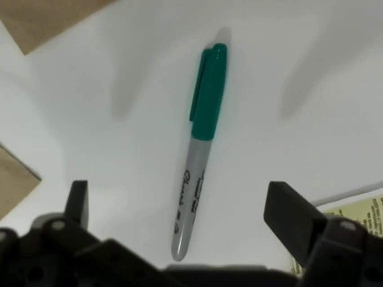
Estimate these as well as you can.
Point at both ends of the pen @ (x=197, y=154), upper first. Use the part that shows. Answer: (x=218, y=43) and (x=177, y=260)
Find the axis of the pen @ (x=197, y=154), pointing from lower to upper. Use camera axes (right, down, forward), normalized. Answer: x=0.15, y=-0.93, z=-0.35
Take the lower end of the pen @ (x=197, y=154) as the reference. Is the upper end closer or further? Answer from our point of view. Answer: Closer.
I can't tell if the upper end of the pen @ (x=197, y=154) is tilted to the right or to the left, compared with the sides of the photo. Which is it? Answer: Right.
